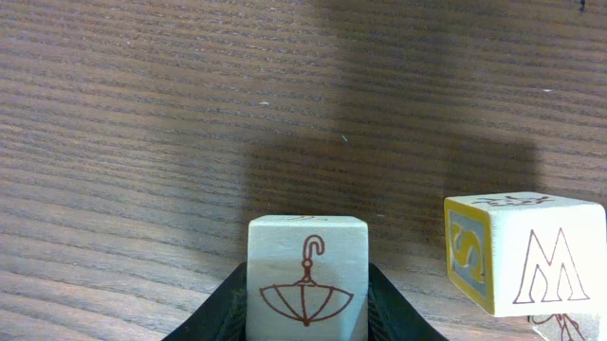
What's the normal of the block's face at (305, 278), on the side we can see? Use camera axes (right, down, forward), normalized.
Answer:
x=-0.01, y=-0.09, z=-1.00
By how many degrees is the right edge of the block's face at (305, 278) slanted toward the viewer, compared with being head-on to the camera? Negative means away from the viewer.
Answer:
0
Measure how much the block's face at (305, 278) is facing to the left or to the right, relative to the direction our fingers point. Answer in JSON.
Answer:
{"direction": "none", "degrees": 0}
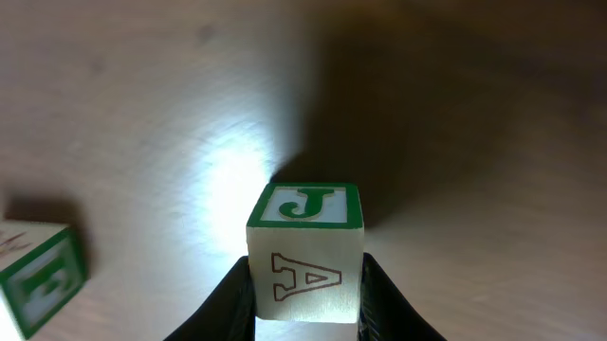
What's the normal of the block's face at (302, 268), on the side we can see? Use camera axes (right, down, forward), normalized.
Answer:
x=-0.06, y=0.33, z=-0.94
